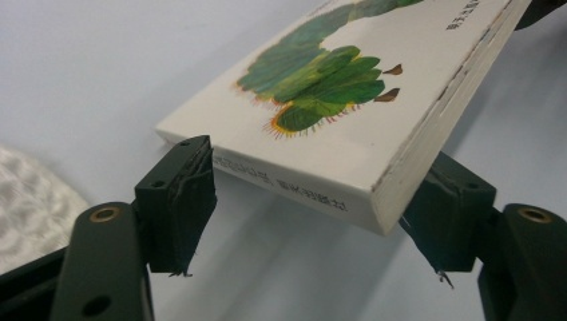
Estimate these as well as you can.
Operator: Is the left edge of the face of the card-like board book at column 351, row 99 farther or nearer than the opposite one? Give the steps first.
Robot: Normal (right, down, forward): x=-0.35, y=-0.69, z=-0.63
Result: Farther.
